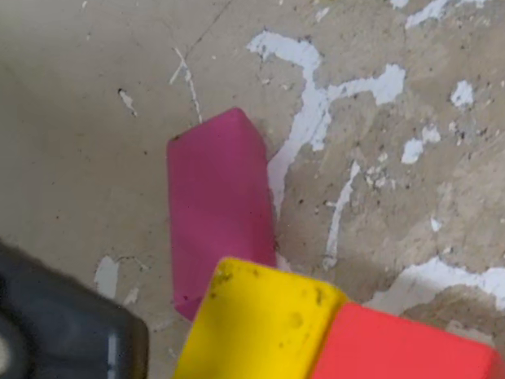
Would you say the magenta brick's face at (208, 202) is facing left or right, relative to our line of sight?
Left
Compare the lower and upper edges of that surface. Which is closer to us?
Lower
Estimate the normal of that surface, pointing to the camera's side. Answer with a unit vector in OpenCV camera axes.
[-0.55, -0.55, -0.63]
